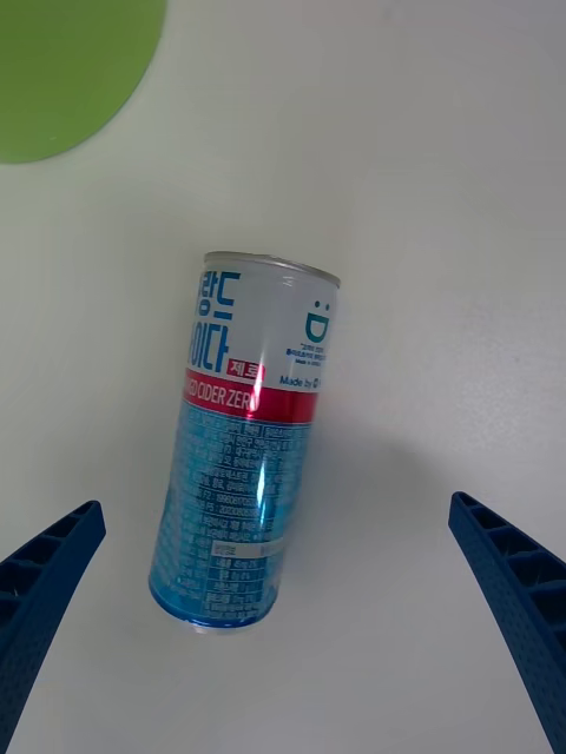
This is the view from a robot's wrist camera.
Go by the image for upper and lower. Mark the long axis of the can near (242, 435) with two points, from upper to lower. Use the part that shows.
(275, 257) and (207, 631)
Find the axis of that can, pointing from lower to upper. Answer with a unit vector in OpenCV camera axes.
[0.18, -0.98, -0.08]
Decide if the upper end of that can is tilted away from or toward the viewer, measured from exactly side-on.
toward
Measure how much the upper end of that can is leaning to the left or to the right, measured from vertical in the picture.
10 degrees right
